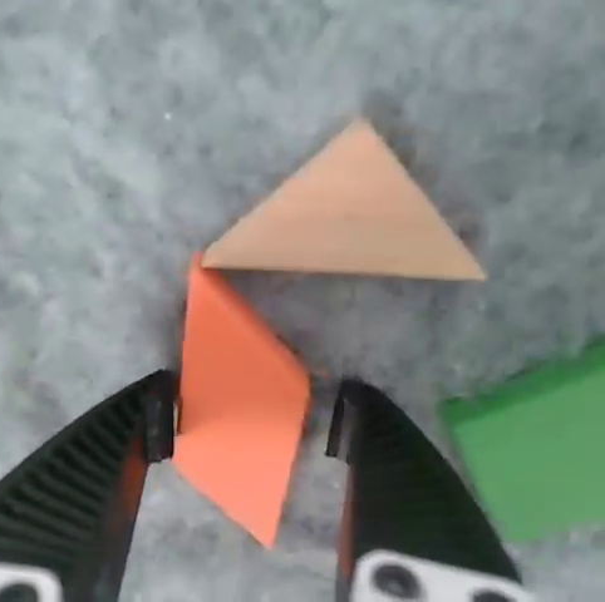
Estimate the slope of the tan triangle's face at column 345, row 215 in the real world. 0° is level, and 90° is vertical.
3 degrees.
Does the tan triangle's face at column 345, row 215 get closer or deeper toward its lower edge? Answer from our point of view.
Deeper.
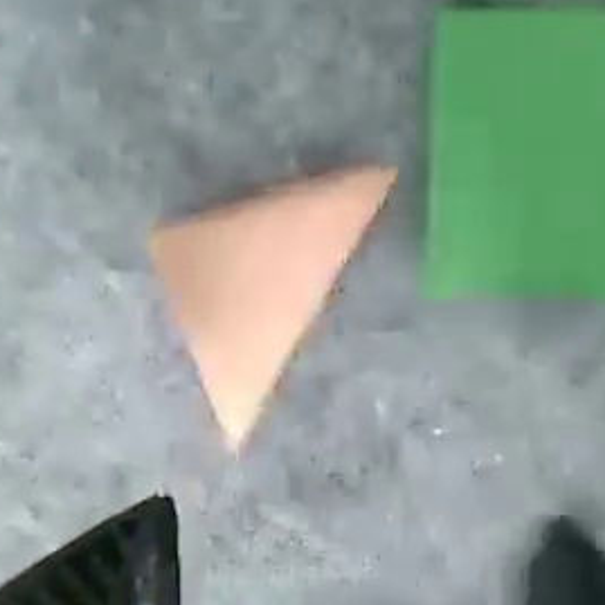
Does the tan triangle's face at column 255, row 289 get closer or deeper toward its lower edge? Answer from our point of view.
Deeper.
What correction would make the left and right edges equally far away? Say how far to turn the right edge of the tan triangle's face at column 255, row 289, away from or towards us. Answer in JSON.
{"turn": "away", "degrees": 3}
